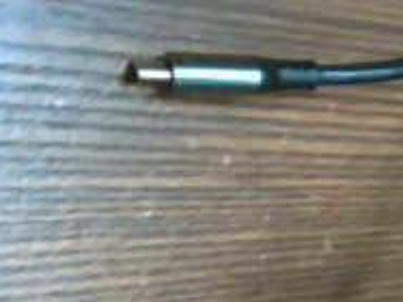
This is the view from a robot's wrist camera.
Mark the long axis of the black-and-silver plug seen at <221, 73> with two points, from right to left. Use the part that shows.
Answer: <315, 76> and <123, 72>
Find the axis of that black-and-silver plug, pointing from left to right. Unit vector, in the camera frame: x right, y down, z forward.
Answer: (0.90, -0.06, 0.43)
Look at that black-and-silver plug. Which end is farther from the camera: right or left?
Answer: Right
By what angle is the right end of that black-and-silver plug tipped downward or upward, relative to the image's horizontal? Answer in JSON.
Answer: {"direction": "down", "degrees": 1}
